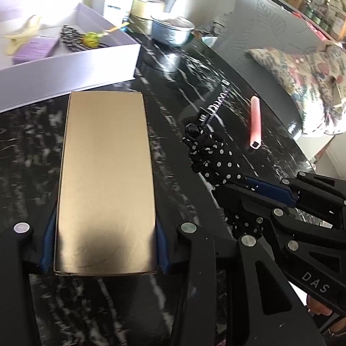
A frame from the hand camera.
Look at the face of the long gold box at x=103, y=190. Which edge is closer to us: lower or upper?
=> the lower edge
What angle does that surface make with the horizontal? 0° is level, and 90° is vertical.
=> 10°
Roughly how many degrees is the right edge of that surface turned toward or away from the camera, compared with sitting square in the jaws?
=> away from the camera by 1°
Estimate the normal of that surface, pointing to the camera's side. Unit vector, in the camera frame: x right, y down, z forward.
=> (0.33, -0.35, -0.88)
